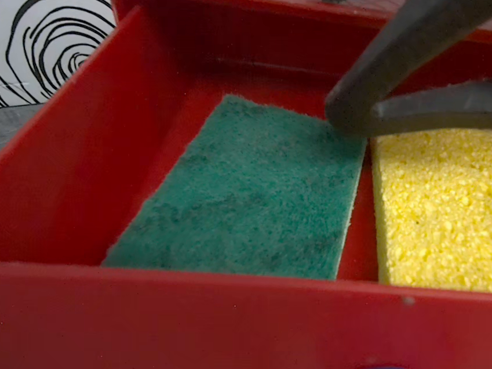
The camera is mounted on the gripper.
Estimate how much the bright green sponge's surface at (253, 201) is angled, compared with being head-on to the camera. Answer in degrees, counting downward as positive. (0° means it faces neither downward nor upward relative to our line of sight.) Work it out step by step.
Normal (right, down, forward): [-0.04, -0.73, -0.68]
Result: -45
